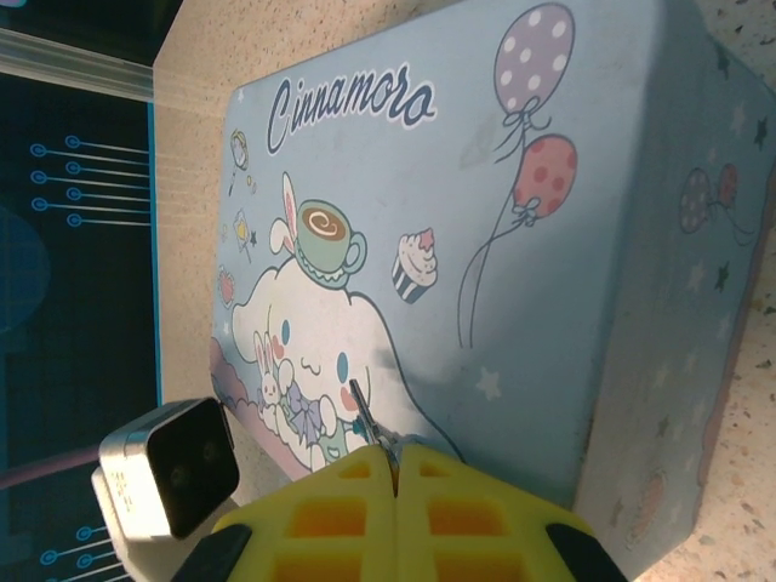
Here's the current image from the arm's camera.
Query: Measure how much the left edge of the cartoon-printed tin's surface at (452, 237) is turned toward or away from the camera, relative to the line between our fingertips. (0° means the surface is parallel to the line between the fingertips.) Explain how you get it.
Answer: Normal (right, down, forward): x=-0.79, y=0.00, z=-0.62
Line between the fingertips: x=1.00, y=-0.01, z=-0.01
Result: Away by 51 deg.
